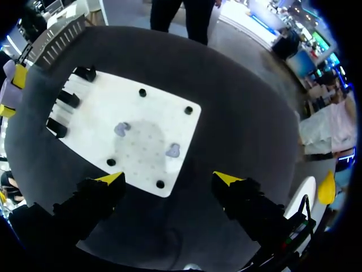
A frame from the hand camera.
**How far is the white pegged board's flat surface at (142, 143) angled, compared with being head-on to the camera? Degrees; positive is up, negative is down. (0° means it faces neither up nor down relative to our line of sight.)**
5

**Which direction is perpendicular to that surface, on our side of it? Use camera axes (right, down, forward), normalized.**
x=0.16, y=-0.15, z=-0.98

